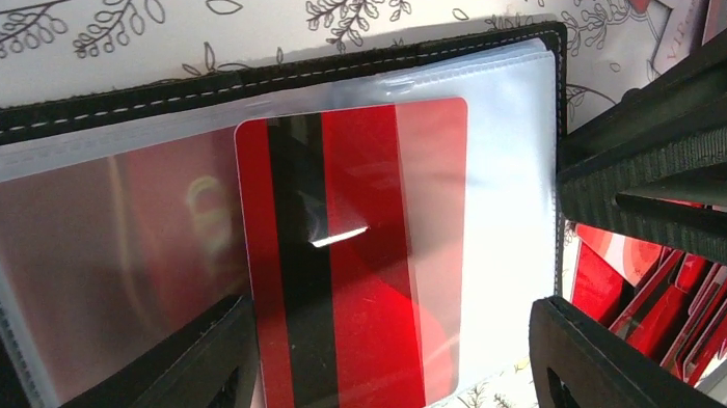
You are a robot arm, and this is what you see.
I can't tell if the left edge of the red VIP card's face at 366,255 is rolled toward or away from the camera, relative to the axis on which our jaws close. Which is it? Toward
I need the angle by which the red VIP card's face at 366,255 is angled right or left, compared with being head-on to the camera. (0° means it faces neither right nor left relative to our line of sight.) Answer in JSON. {"direction": "right", "degrees": 30}
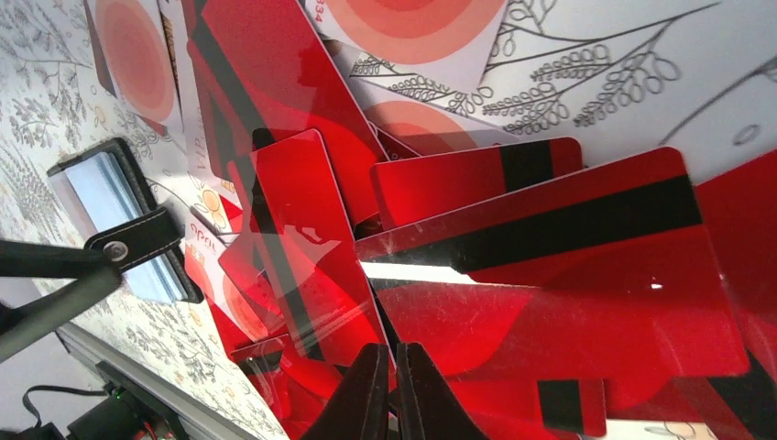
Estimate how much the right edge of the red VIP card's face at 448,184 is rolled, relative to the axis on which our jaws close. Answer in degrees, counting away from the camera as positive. -30
